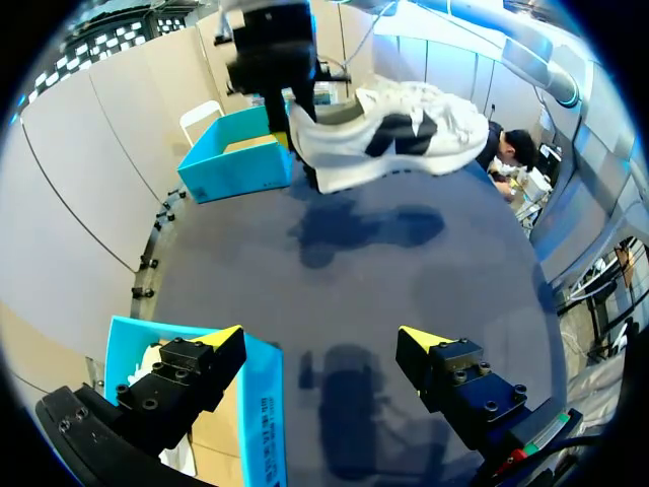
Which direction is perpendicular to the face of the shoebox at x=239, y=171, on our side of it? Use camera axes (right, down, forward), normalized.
x=0.07, y=0.83, z=-0.55
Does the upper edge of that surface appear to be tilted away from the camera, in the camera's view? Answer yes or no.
No.
